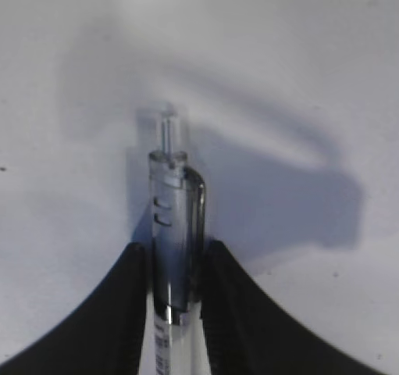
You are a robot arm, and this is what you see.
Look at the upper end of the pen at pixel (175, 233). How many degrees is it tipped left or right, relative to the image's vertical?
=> 0°
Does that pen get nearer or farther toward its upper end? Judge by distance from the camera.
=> nearer
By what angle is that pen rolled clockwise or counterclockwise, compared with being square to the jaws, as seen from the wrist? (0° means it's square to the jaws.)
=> 0°
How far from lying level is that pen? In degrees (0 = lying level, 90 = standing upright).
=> 4°
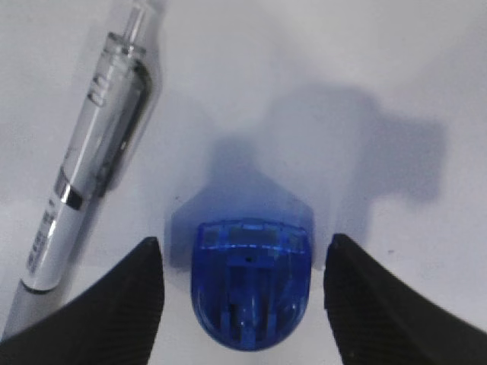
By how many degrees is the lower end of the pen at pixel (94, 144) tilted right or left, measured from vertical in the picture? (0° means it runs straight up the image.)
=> 21° left
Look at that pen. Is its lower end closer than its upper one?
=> no
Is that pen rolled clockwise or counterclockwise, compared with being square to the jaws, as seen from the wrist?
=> clockwise
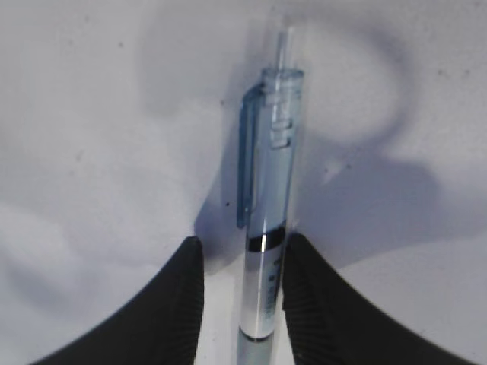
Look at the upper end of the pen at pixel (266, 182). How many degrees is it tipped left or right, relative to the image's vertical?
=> 4° right
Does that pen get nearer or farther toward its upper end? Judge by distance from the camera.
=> nearer
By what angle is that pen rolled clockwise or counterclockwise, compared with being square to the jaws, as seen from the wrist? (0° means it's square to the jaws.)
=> 2° clockwise
